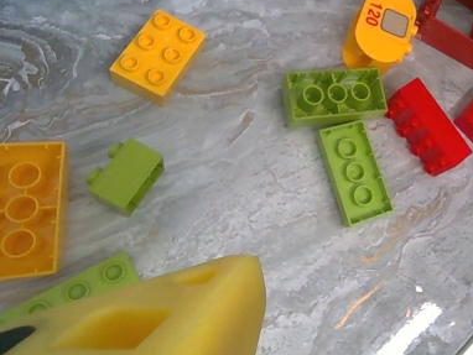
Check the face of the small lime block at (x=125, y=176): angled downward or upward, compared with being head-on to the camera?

Upward

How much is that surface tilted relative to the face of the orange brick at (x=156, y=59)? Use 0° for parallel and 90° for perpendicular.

2°

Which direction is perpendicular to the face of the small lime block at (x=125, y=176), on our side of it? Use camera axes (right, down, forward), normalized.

x=0.12, y=-0.17, z=-0.98

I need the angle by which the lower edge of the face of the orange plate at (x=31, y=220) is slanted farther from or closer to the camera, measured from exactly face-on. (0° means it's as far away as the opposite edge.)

Closer to the camera by 8°

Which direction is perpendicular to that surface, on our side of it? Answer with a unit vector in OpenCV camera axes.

x=0.13, y=-0.19, z=-0.97

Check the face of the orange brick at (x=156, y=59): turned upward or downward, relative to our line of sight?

Upward

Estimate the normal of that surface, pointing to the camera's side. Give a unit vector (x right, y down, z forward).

x=0.10, y=-0.20, z=-0.98

